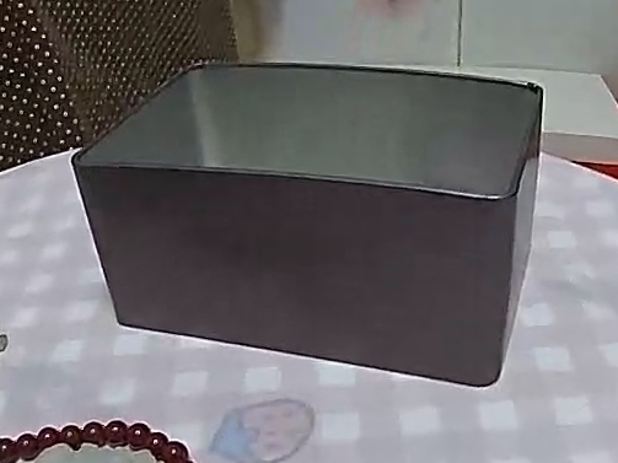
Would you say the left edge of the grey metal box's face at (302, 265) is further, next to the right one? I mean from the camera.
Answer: yep
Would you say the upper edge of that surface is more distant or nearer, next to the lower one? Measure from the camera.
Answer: nearer
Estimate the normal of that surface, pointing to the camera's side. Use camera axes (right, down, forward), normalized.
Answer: x=-0.33, y=0.51, z=-0.79
